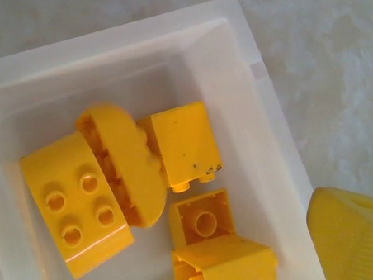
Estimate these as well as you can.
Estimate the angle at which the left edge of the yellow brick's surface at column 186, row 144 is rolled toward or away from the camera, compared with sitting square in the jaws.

17 degrees toward

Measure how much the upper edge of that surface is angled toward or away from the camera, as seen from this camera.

1 degree away

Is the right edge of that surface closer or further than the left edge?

further

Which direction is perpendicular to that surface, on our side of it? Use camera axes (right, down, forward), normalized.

(0.40, -0.03, -0.91)

